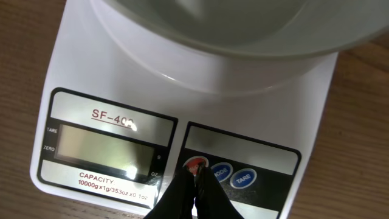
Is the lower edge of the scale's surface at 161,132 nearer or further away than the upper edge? further away
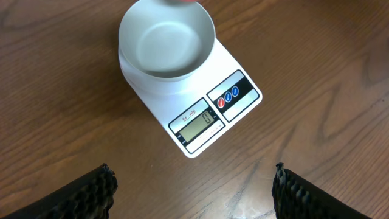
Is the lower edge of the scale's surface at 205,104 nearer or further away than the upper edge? nearer
